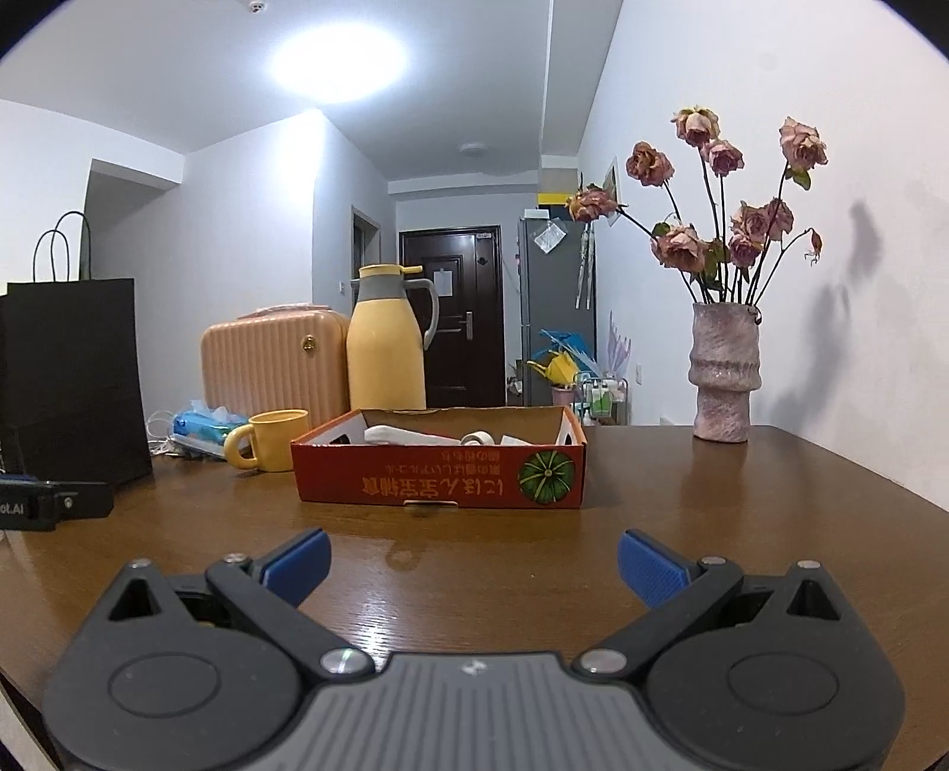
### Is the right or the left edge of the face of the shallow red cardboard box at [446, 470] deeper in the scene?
the left edge

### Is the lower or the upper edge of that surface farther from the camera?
the lower edge

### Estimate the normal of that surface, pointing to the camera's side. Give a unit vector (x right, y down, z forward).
x=-0.11, y=0.18, z=-0.98

